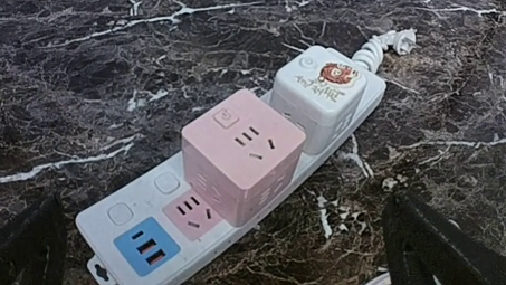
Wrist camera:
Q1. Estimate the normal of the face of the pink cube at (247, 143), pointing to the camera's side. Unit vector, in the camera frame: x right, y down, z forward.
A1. x=0.10, y=-0.56, z=-0.82

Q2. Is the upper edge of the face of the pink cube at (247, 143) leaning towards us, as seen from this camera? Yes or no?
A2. no

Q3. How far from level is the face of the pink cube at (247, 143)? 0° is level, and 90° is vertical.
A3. 2 degrees

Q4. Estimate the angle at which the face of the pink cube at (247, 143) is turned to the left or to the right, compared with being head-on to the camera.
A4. to the right by 6 degrees

